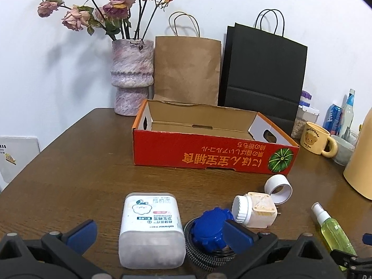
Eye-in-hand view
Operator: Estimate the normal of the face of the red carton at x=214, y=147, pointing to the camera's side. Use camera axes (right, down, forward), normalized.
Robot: (0.08, 0.47, -0.88)
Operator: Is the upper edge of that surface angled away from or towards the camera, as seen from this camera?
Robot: Towards the camera
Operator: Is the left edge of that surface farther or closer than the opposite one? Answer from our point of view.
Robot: Closer
